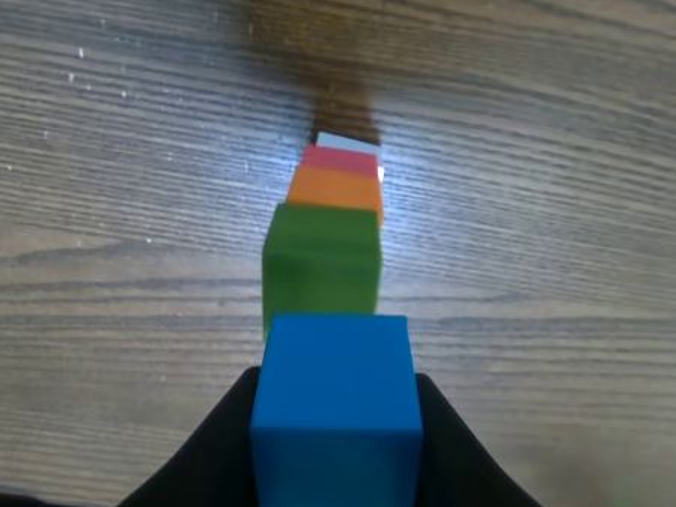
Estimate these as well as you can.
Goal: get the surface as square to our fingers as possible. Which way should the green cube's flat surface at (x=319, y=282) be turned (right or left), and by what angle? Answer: turn it 2° right
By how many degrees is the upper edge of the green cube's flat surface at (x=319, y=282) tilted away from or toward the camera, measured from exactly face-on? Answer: 30° toward the camera
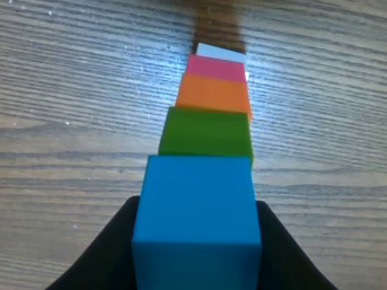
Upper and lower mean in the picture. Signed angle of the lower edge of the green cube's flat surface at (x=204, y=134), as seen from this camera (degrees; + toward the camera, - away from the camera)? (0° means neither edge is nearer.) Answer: 56
